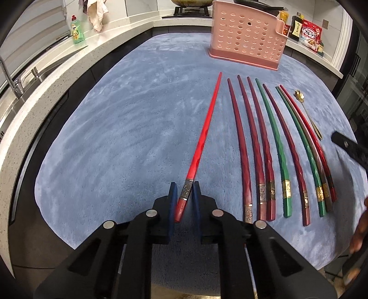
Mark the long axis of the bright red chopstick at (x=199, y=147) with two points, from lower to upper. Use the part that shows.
(x=175, y=222) and (x=221, y=72)
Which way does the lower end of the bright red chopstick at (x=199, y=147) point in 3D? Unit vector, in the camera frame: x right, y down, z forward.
(-0.30, 0.82, -0.49)
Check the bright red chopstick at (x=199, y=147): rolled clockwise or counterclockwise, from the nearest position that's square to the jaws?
clockwise
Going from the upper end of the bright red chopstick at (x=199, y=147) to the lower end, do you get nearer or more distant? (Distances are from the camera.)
nearer
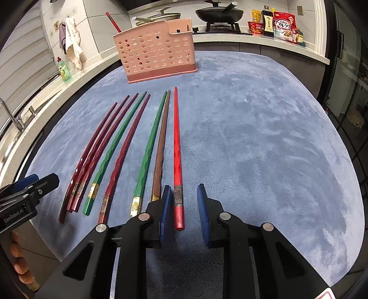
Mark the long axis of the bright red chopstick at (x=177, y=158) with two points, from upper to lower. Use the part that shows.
(x=176, y=86) and (x=179, y=230)
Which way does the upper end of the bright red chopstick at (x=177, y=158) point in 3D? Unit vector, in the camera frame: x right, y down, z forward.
(-0.05, -0.76, 0.64)
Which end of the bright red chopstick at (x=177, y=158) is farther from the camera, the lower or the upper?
the upper end
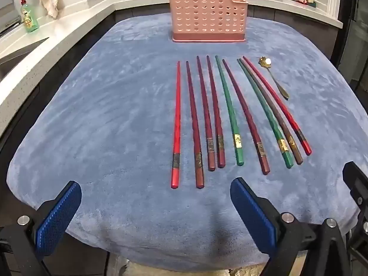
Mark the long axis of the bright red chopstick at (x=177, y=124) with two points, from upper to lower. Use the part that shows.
(x=178, y=61) and (x=174, y=188)
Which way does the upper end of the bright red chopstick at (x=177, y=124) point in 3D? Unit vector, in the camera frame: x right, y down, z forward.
(0.01, -0.80, 0.60)
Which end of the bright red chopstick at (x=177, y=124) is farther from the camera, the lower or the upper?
the upper end
